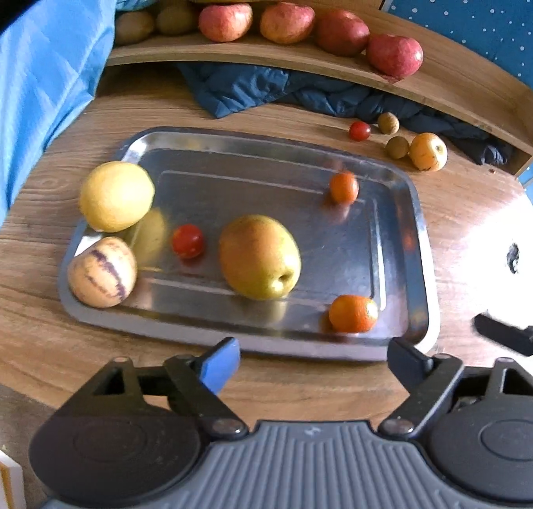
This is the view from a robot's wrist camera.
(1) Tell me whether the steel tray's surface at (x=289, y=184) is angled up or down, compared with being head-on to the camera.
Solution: up
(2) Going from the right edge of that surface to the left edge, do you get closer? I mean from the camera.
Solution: yes
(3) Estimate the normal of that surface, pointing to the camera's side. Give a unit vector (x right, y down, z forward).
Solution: (0.08, -0.48, -0.88)
